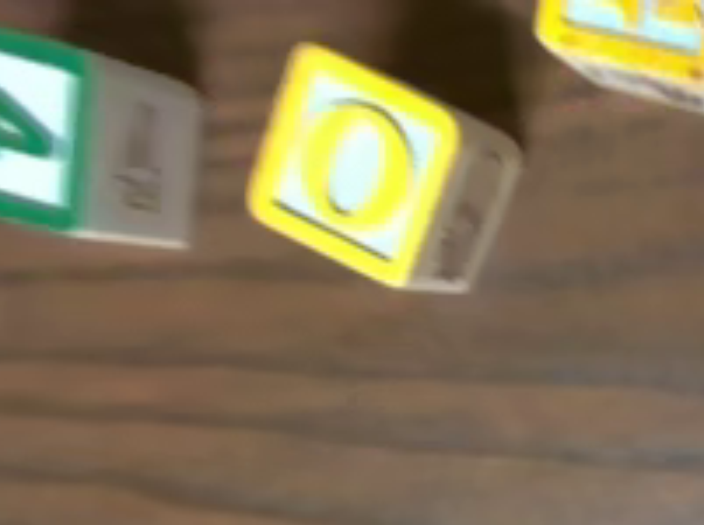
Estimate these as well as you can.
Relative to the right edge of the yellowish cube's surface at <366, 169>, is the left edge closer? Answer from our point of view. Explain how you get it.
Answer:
Normal (right, down, forward): x=-0.46, y=-0.02, z=-0.89
Result: no
